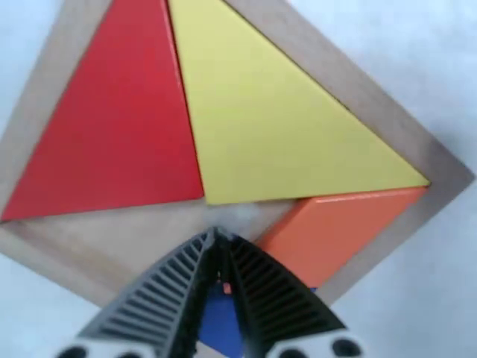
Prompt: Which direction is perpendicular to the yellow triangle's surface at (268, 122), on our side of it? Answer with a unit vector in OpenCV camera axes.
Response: x=0.00, y=0.39, z=-0.92

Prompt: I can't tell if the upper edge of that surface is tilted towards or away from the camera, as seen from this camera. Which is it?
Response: Towards the camera.

